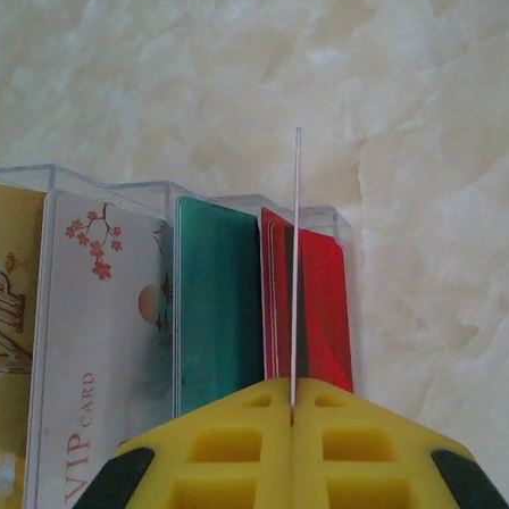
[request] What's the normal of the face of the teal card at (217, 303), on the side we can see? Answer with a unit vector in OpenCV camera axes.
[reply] x=0.67, y=-0.19, z=-0.72
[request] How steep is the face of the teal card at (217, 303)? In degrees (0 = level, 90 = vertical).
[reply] 57°
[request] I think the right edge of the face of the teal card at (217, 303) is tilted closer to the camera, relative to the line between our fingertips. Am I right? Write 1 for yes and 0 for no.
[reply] 0
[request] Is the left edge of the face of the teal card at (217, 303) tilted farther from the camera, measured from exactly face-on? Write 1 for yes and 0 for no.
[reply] 0
